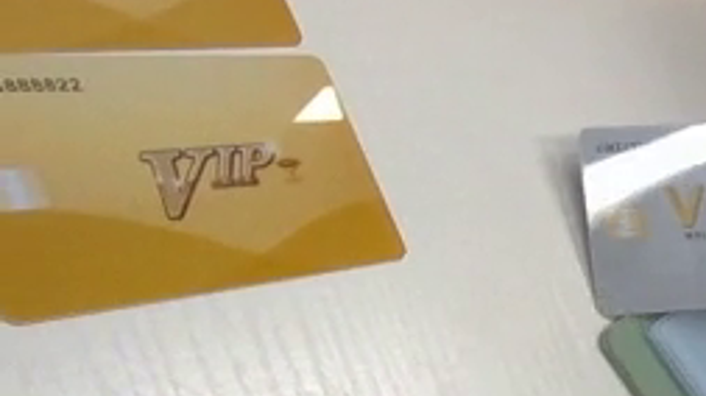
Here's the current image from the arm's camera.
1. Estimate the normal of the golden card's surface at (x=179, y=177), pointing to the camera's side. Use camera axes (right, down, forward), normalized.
x=0.43, y=-0.43, z=-0.79
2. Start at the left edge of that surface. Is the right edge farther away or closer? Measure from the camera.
farther away
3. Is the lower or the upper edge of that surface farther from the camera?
the upper edge
